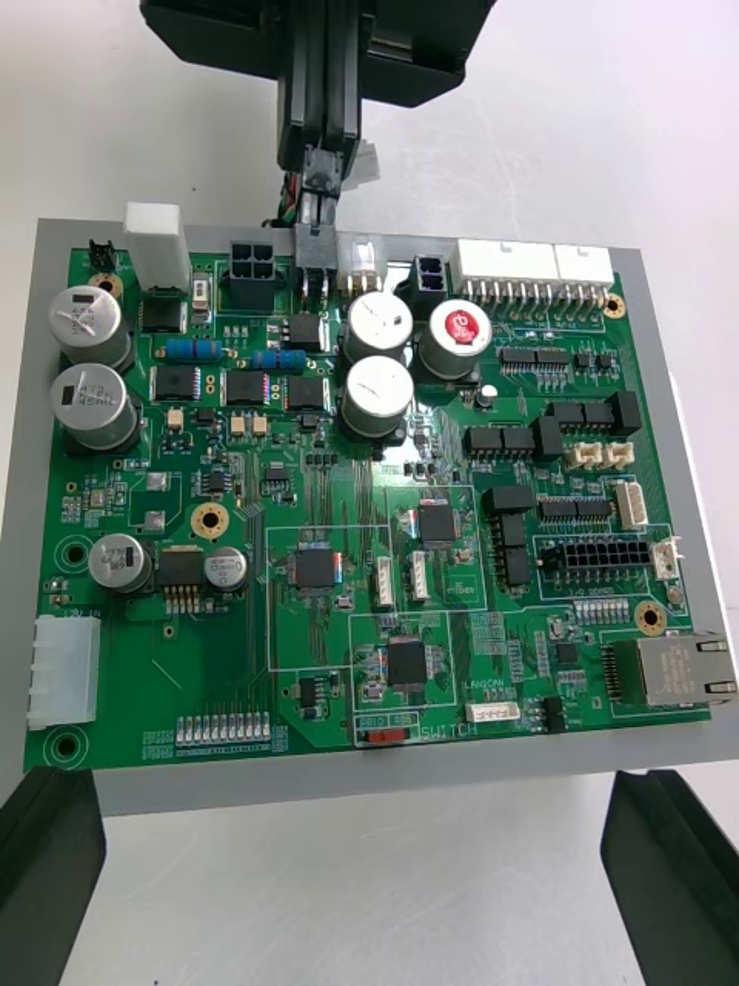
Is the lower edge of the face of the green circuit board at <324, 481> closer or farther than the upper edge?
Closer
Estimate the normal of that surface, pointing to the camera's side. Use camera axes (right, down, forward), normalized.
(0.16, -0.28, -0.95)
